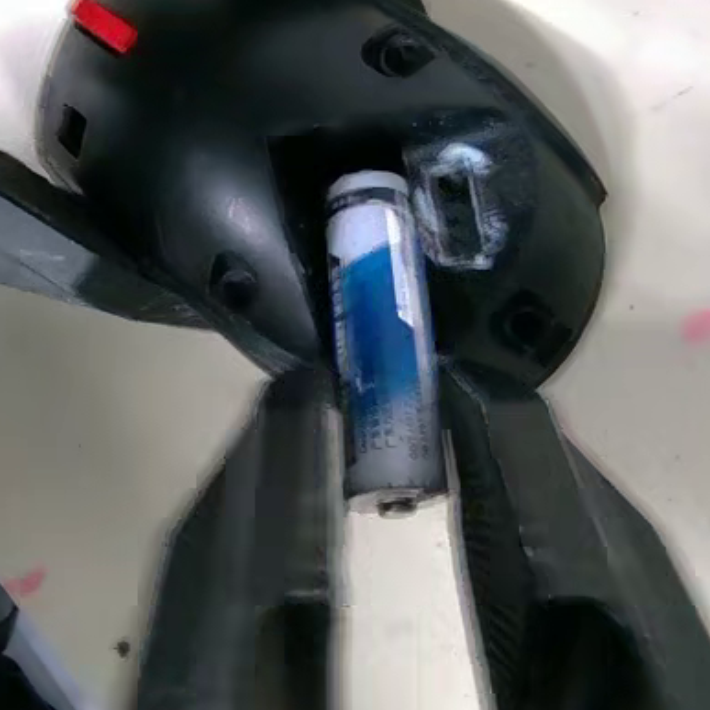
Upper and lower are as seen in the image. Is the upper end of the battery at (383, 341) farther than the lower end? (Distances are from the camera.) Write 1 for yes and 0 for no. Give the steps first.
Ends: upper (366, 171); lower (399, 513)
Axis, lower to upper (right, down, forward): (-0.07, -0.90, 0.43)
Result: 1
